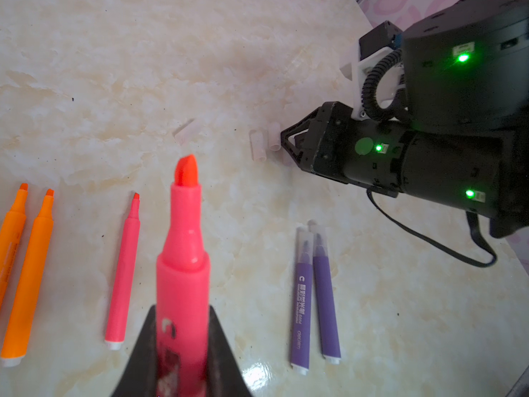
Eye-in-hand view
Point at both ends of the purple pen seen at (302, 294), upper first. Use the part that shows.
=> (305, 227) and (299, 373)
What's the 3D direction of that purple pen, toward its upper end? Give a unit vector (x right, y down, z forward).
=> (0.12, -0.86, 0.49)
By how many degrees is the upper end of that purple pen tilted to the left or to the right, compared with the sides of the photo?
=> 2 deg right.
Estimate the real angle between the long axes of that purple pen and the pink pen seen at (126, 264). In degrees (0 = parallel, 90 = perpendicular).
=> 13 deg.
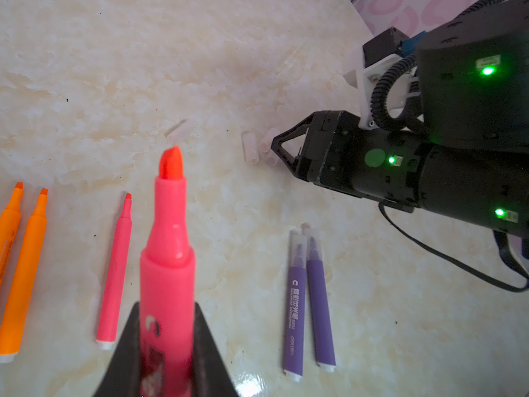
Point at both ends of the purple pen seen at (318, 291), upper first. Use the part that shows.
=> (311, 224) and (326, 371)
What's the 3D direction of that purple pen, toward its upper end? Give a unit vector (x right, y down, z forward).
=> (-0.01, -0.91, 0.40)
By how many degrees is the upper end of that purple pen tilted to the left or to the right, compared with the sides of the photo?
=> 6 deg left.
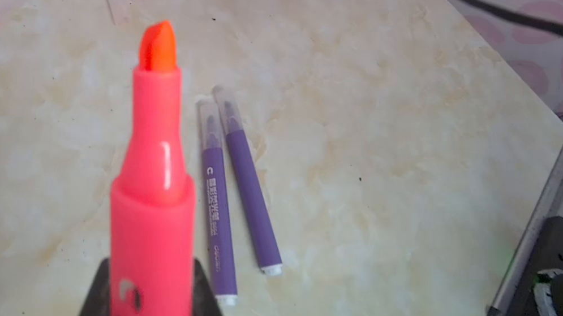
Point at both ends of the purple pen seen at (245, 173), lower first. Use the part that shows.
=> (273, 275) and (221, 84)
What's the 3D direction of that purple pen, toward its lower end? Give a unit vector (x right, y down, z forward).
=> (0.28, 0.94, -0.20)
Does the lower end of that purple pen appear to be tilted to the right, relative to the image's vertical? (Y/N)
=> Y
